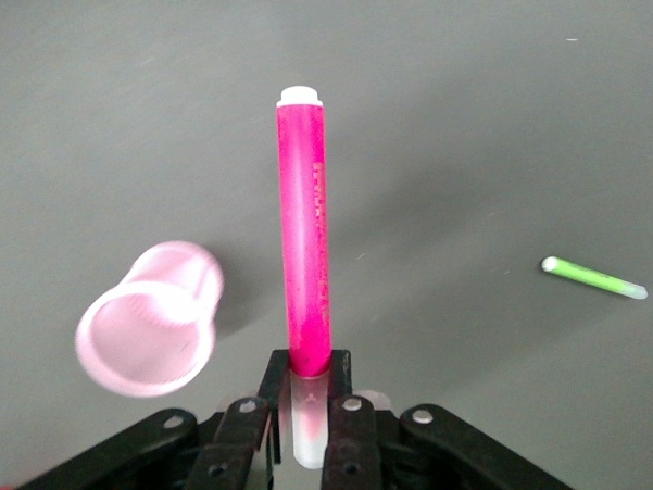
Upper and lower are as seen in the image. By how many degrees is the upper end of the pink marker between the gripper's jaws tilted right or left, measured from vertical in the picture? 3 deg left
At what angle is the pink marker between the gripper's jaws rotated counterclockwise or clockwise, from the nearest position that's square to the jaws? 1 deg counterclockwise
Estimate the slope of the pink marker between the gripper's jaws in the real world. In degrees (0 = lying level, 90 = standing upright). 6 deg
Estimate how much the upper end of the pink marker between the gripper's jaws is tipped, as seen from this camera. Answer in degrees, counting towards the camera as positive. 13
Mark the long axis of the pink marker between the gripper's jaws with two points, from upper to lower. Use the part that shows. (297, 86) and (312, 376)
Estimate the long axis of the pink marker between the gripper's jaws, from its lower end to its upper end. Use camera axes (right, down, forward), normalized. x=-0.04, y=-0.97, z=-0.23
